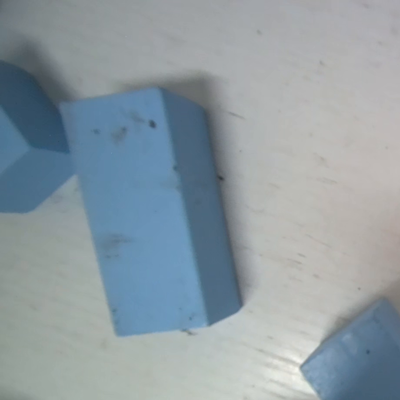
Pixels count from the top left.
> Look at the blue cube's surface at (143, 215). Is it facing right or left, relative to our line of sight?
Left
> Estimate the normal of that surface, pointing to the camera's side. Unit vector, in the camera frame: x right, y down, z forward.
(-0.63, -0.01, -0.78)
